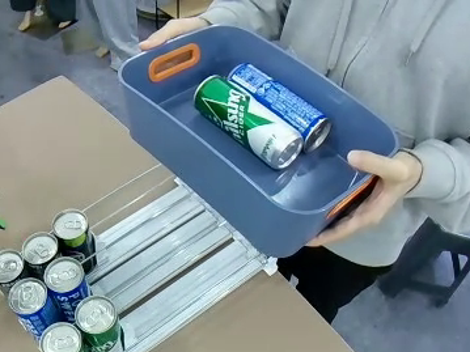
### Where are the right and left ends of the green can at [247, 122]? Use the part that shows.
[295, 158] and [198, 87]

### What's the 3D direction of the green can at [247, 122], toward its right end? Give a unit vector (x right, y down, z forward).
(0.70, 0.59, -0.40)

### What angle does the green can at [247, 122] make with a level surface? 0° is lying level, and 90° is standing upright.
0 degrees.

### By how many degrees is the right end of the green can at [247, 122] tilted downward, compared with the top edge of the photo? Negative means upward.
36

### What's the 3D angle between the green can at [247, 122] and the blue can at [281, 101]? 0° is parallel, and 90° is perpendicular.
2 degrees.

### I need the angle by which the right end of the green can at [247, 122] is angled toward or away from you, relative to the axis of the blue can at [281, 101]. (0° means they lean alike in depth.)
Toward me by 2 degrees.

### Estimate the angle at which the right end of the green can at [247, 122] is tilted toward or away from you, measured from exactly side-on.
Toward me by 27 degrees.

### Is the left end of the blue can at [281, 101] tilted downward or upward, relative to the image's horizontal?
Upward.

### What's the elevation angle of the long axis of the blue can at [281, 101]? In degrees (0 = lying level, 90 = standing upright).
1 degree.

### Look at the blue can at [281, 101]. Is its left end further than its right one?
Yes.

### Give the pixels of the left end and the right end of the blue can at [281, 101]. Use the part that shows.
[233, 68] and [328, 136]

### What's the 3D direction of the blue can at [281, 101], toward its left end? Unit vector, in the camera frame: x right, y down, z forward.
(-0.71, -0.60, 0.37)

